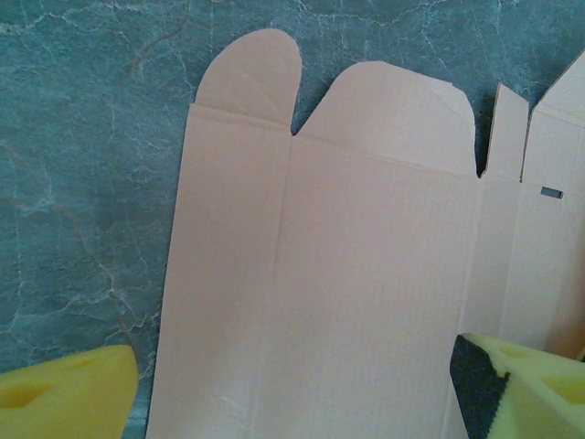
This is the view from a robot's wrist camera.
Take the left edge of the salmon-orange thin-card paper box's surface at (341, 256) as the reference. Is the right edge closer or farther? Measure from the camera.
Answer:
farther
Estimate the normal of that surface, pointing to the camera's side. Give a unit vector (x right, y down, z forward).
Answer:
[0.39, 0.06, -0.92]
